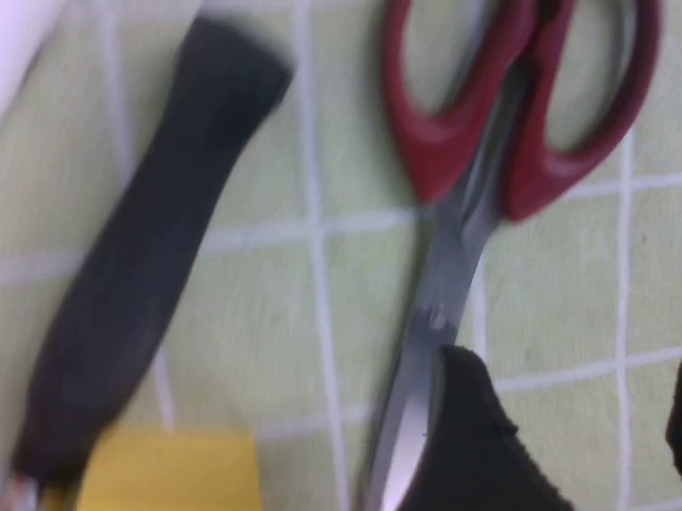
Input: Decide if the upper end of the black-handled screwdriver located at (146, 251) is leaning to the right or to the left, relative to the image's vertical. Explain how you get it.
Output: Ends: upper (250, 35); lower (31, 483)
Result: right
